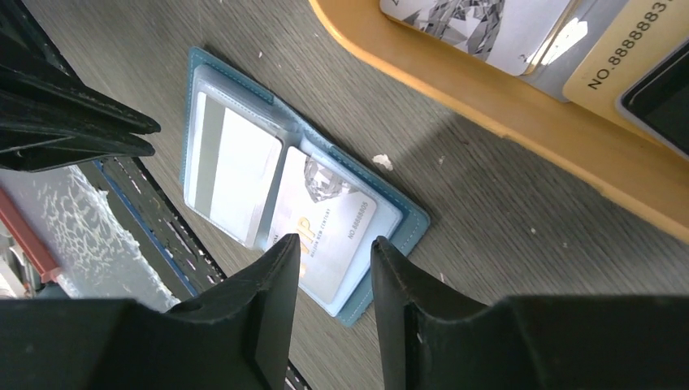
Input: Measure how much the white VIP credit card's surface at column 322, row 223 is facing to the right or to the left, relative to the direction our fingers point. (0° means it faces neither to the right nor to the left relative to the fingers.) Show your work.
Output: Normal (right, down, forward): x=-0.54, y=0.40, z=-0.74
Fingers: x=-0.01, y=-0.76, z=0.65
Result: 35° left
